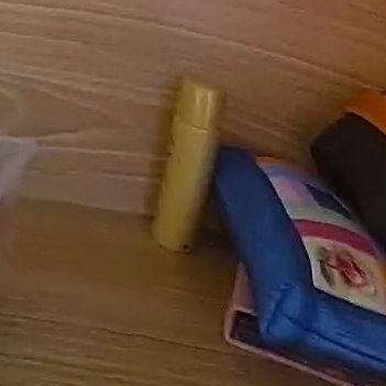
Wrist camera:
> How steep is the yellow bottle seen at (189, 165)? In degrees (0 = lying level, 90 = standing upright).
88 deg
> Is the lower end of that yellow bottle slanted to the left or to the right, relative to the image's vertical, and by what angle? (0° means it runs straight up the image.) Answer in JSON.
{"direction": "left", "degrees": 11}
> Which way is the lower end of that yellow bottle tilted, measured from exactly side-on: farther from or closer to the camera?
farther
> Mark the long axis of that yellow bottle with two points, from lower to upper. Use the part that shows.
(171, 250) and (205, 81)
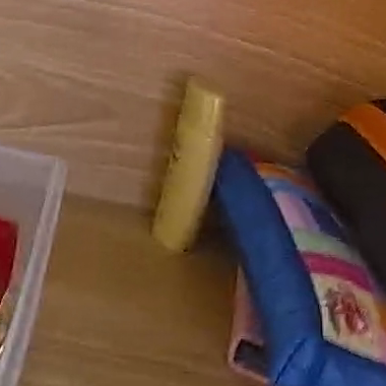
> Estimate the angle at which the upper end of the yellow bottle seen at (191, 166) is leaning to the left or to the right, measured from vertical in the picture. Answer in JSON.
{"direction": "right", "degrees": 12}
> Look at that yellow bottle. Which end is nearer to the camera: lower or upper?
the upper end
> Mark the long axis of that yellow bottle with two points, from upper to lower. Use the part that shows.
(207, 82) and (170, 250)
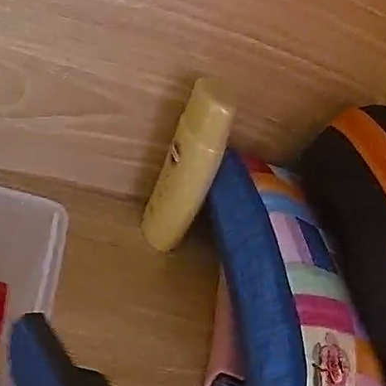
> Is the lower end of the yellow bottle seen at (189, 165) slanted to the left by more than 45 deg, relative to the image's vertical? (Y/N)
N
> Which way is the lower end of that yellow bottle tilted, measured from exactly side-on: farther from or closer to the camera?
farther
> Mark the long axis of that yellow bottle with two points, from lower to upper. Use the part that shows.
(153, 247) and (220, 82)
